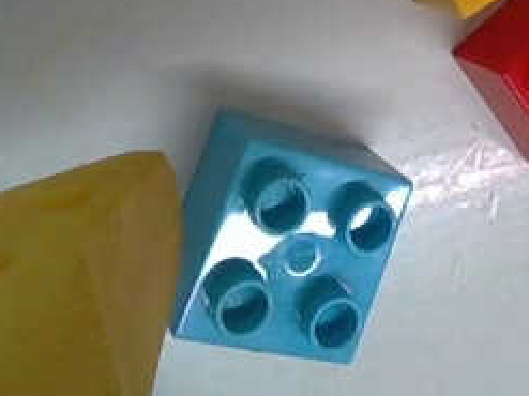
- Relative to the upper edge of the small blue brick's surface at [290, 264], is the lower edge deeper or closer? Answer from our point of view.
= deeper
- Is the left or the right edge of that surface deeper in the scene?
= the right edge
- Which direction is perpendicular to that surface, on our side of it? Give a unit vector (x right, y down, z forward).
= (0.27, 0.33, -0.90)
